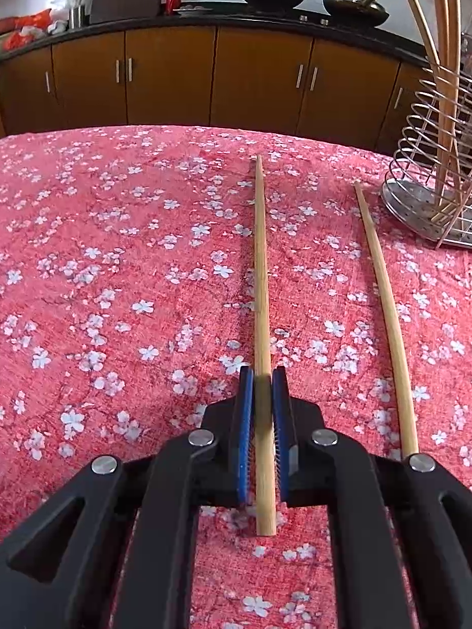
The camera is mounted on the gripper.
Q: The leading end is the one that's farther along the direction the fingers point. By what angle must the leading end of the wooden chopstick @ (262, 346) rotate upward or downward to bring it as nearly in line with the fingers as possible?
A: Turn it down by 35°
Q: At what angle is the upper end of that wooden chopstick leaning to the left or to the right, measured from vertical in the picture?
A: Left by 1°
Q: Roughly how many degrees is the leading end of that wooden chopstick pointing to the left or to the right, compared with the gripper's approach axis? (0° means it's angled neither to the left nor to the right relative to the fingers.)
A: Left by 1°
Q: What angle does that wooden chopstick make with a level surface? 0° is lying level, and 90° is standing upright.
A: 0°
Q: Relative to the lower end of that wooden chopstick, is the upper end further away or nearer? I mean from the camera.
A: Further away
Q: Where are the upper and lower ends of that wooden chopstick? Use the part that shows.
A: (259, 155) and (266, 535)
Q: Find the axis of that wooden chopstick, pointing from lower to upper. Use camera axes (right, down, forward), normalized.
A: [0.04, -0.80, 0.59]
